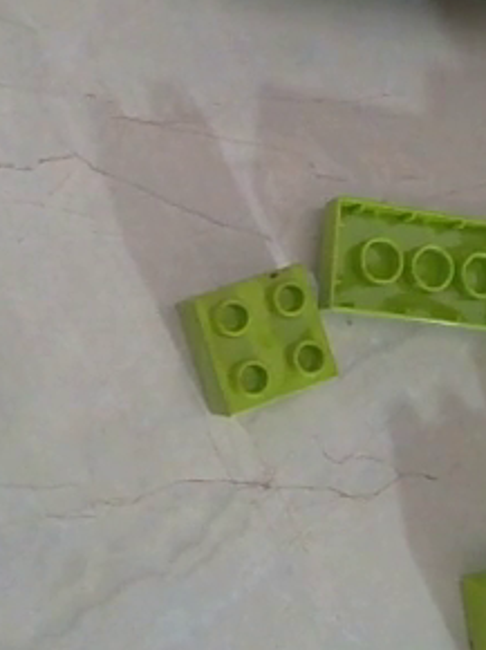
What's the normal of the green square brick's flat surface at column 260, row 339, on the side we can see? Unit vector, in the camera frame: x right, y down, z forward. (0.22, -0.05, -0.97)
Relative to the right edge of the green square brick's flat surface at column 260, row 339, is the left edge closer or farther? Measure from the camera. closer
